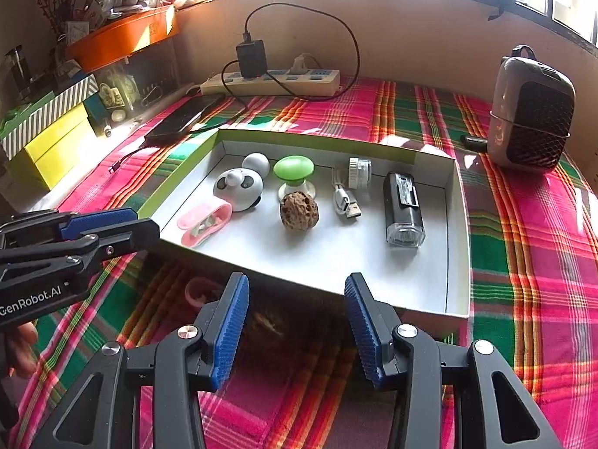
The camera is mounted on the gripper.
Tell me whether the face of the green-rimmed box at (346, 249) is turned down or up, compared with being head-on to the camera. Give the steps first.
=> Normal (right, down, forward): (-0.09, -0.65, -0.76)
Result: up
